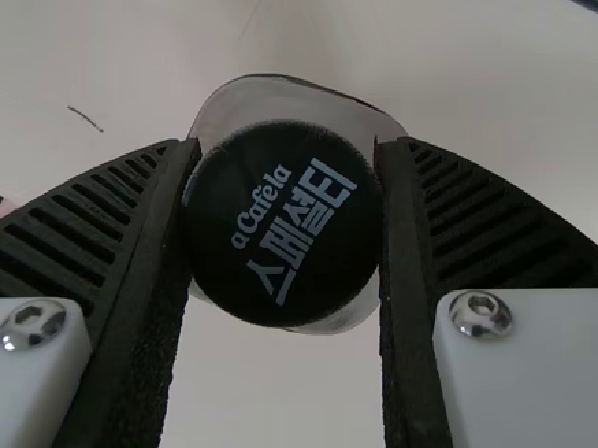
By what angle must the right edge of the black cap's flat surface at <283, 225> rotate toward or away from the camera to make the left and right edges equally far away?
turn it away from the camera by 6°
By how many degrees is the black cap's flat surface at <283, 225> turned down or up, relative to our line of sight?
down by 15°
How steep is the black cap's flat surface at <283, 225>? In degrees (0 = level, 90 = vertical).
12°
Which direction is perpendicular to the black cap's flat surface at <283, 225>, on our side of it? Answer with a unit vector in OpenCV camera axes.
x=-0.08, y=0.26, z=-0.96
